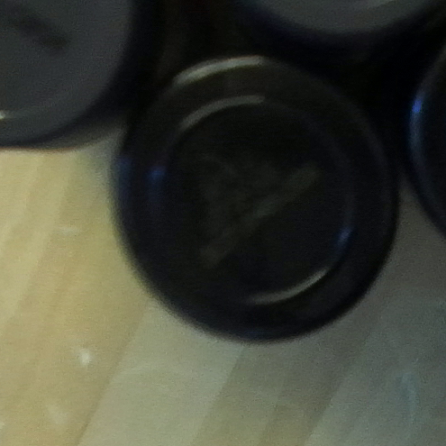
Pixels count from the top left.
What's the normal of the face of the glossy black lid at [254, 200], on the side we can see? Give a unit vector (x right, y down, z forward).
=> (-0.06, 0.13, -0.99)
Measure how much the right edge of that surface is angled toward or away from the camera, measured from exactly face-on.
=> 2° toward
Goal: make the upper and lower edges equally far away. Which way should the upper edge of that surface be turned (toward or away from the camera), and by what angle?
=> turn it 6° away from the camera
